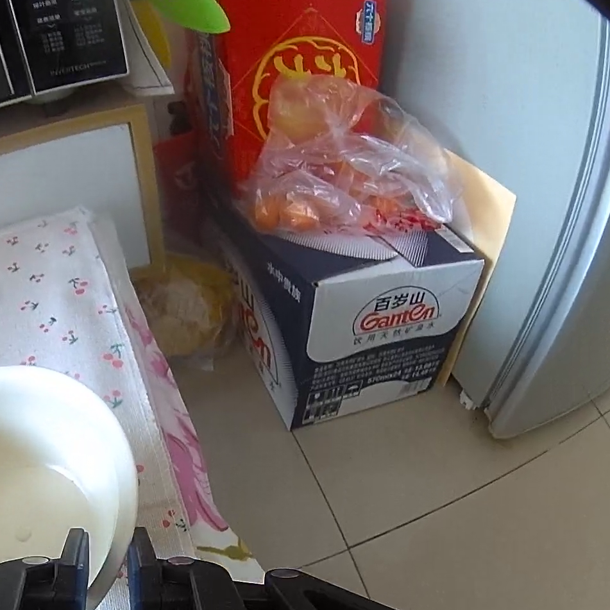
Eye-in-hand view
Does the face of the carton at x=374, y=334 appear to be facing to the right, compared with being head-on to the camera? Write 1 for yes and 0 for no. 1
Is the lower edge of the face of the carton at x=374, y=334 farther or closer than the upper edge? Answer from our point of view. Farther.
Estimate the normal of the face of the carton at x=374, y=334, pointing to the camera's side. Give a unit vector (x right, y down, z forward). (0.43, 0.61, -0.67)
